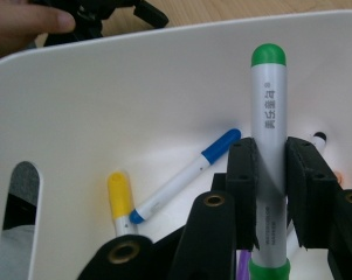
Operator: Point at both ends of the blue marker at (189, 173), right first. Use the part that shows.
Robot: (238, 130) and (132, 222)
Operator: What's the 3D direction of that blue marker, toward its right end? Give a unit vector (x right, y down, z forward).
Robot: x=0.76, y=-0.65, z=-0.01
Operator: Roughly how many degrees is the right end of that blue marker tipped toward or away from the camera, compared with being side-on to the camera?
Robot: 3 degrees toward
